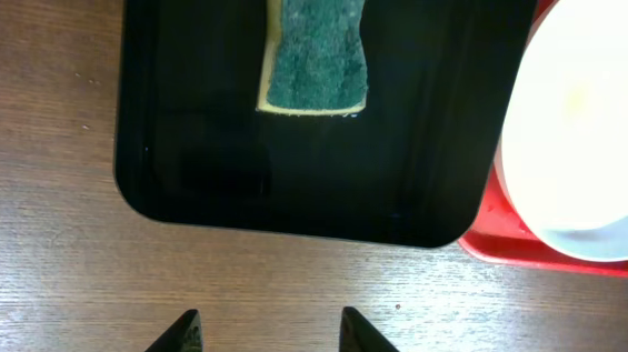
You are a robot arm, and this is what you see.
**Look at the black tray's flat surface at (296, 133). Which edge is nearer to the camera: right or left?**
left

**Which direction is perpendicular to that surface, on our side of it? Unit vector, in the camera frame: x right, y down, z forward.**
(0.22, 0.17, -0.96)

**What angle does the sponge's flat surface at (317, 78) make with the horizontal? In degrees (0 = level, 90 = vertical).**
2°

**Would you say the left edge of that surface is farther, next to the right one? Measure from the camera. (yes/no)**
no

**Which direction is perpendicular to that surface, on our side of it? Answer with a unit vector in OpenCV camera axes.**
(0.21, 0.17, -0.96)

